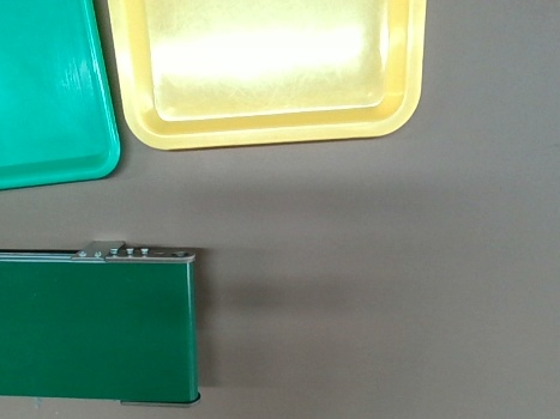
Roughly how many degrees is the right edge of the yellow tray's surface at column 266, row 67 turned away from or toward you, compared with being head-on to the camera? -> Toward me by 1°.
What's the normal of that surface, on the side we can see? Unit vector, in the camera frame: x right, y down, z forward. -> (0.01, 0.18, -0.98)
